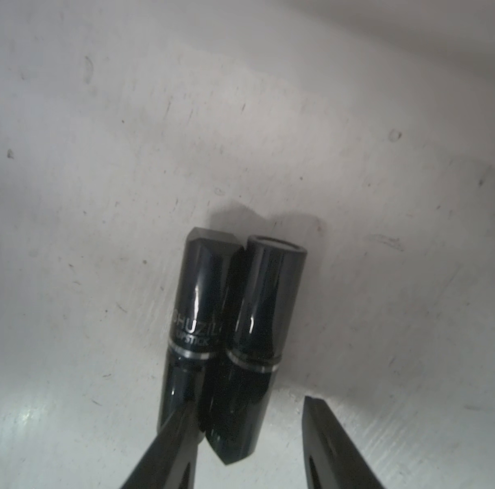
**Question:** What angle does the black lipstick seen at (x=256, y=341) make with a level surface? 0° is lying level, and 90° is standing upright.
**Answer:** 3 degrees.

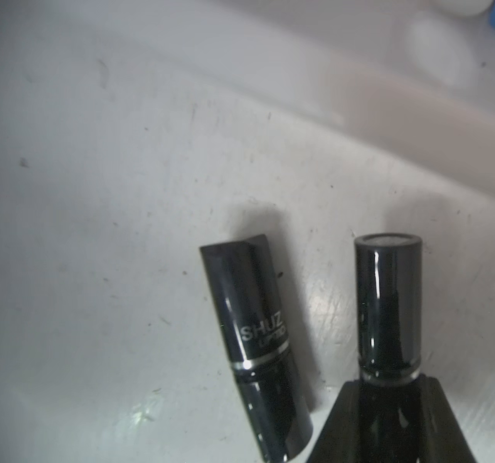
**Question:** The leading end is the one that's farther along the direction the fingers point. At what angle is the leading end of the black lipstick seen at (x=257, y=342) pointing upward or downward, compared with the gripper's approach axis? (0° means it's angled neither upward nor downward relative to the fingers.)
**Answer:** Upward by 72 degrees.

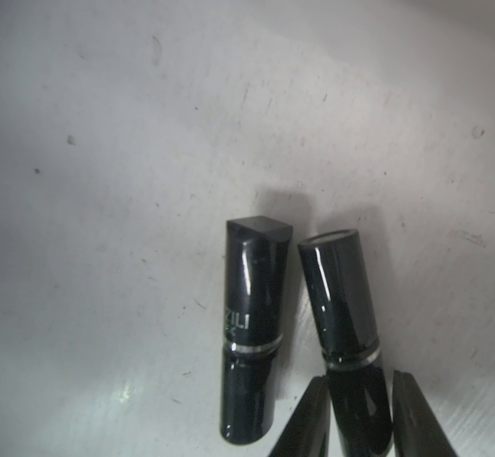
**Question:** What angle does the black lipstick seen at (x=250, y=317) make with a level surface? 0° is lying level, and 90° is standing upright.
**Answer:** 2 degrees.

